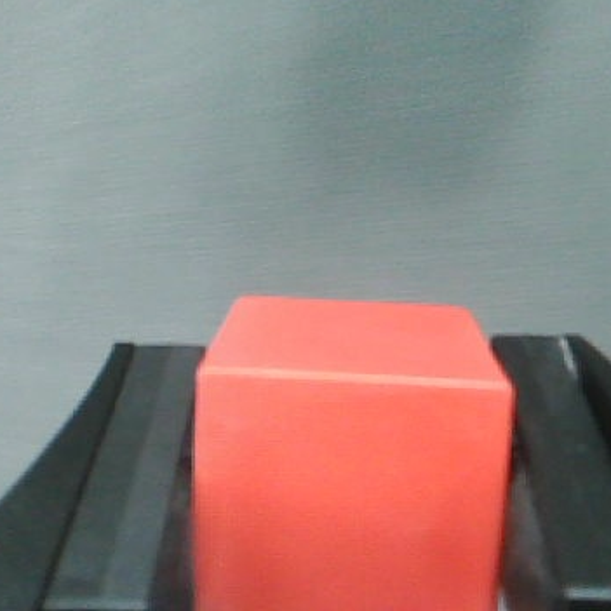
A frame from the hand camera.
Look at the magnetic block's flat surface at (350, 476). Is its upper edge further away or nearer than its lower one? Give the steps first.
Normal (right, down, forward): (-0.04, 0.36, -0.93)
Result: nearer
